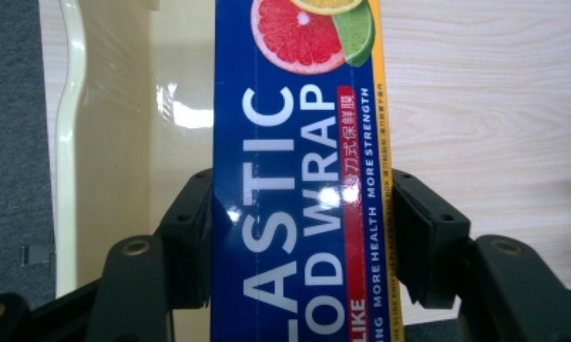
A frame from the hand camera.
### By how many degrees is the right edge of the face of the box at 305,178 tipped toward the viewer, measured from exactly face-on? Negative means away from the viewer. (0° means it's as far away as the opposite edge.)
-10

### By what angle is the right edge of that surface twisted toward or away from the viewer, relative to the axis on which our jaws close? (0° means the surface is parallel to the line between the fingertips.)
away by 3°

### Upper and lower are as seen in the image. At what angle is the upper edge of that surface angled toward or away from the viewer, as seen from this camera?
away by 7°

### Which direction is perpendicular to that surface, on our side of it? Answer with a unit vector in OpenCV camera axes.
x=0.10, y=-0.15, z=-0.98

